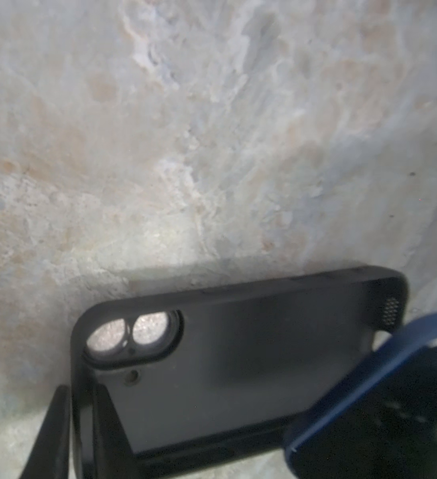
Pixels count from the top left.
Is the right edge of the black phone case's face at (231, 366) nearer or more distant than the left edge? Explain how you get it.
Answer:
Normal (right, down, forward): [0.63, 0.21, -0.74]
Result: more distant
